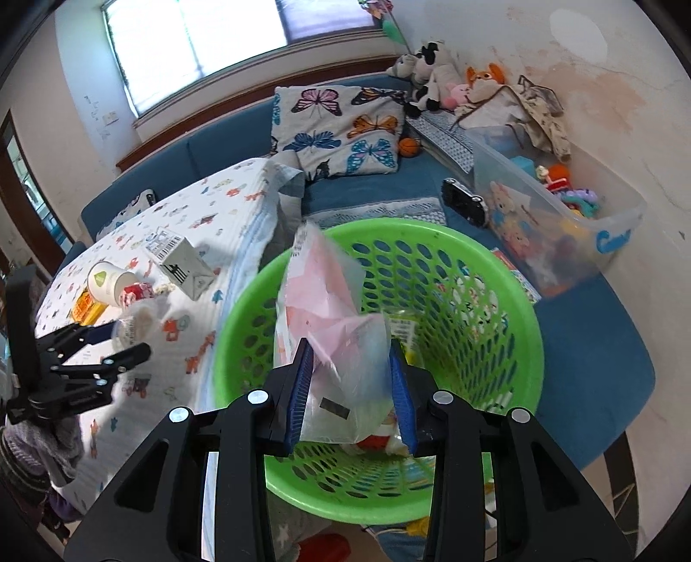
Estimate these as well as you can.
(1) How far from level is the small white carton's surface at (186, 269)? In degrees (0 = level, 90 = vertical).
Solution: 89 degrees
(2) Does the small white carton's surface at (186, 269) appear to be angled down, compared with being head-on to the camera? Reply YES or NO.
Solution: YES
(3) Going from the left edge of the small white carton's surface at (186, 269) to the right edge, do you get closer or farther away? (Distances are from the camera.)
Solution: farther away
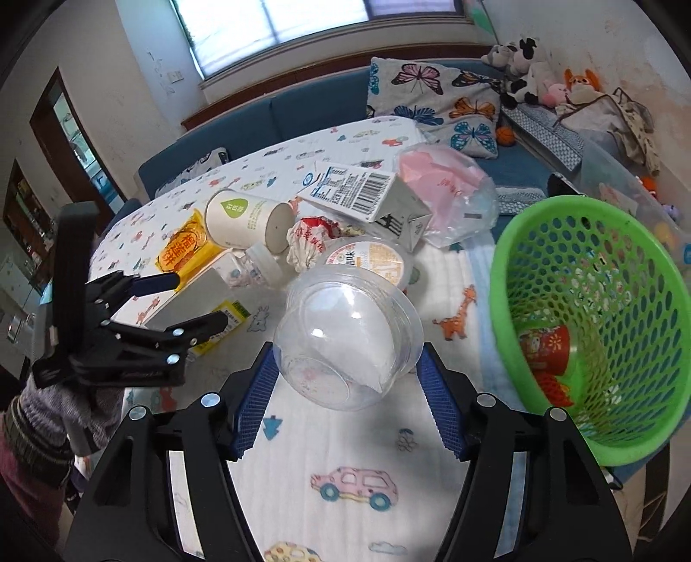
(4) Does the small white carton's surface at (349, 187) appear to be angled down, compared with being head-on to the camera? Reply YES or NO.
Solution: NO
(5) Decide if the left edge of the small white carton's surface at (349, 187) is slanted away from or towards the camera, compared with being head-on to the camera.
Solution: away
